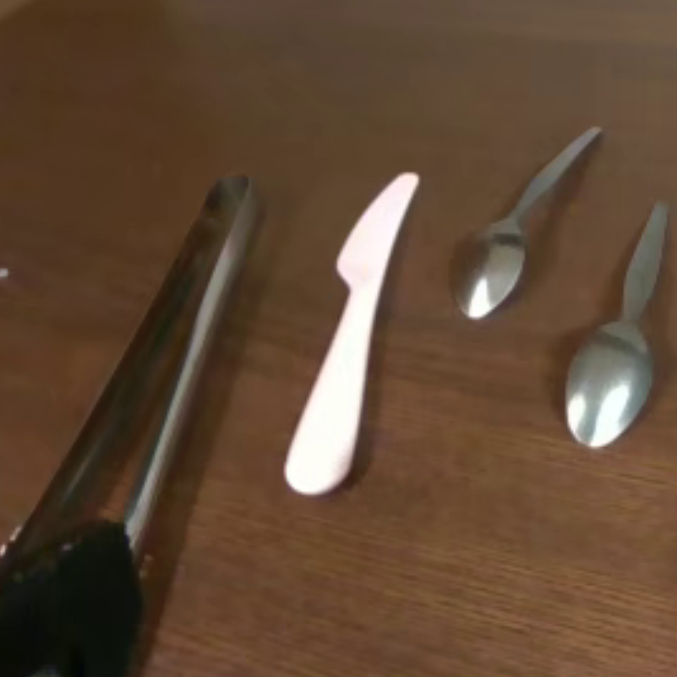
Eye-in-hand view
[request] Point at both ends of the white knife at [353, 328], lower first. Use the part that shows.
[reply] [313, 495] and [391, 167]
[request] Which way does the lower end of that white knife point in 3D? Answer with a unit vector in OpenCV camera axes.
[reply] (-0.17, 0.73, -0.66)
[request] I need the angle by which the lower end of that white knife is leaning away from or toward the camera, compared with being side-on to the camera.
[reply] 45 deg toward the camera
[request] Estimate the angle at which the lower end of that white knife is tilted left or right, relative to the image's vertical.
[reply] 13 deg left
